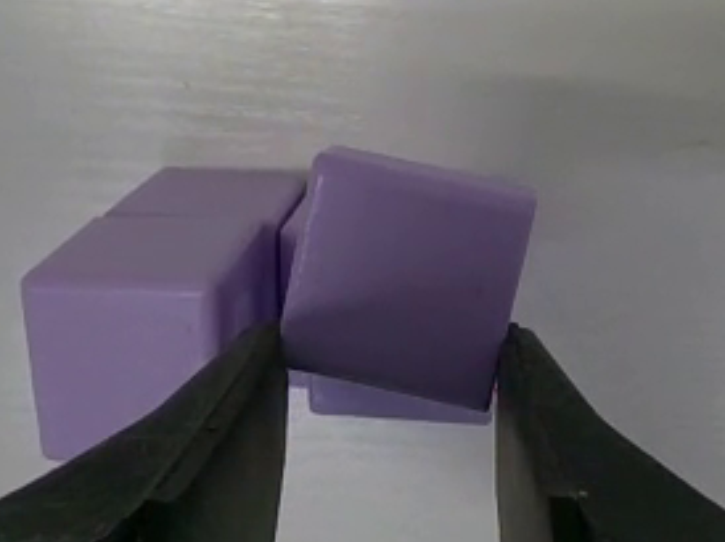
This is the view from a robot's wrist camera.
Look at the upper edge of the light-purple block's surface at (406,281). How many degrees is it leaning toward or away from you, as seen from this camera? 7° toward
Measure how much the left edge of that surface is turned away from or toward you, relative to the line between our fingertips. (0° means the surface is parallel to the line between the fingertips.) 1° toward
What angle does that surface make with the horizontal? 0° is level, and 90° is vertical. 14°
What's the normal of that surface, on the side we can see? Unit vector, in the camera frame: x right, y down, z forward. x=-0.05, y=0.11, z=-0.99
